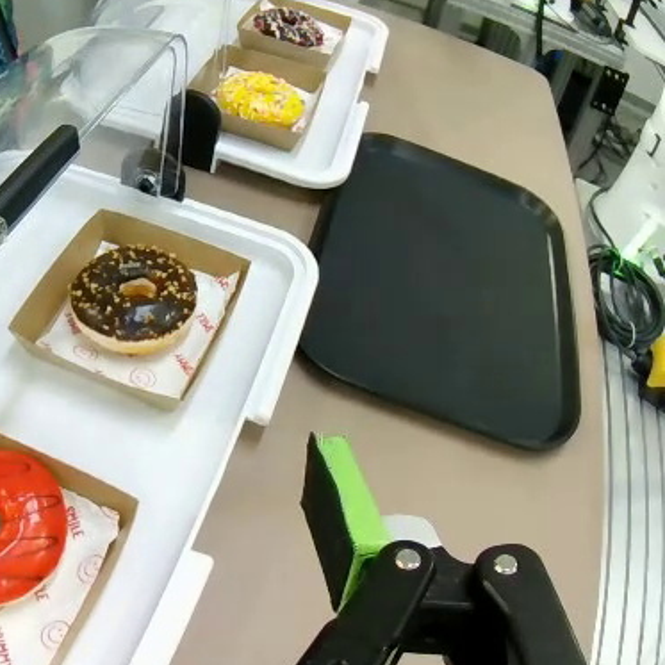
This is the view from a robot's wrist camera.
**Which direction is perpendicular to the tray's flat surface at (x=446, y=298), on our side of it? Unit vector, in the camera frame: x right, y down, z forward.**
(0.29, -0.61, -0.73)

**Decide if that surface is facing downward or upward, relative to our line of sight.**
up

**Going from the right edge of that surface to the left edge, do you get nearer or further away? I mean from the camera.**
nearer

